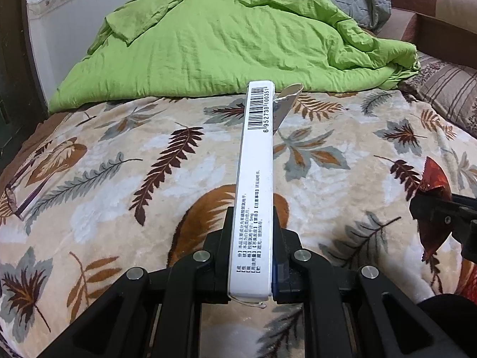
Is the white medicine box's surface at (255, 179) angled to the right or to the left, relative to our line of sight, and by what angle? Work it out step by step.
Normal (right, down, forward): [-0.13, -0.50, -0.86]
Result: Left by 5 degrees
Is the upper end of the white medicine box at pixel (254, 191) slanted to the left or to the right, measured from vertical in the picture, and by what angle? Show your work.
Ends: upper (261, 80); lower (247, 302)
Result: Right by 4 degrees
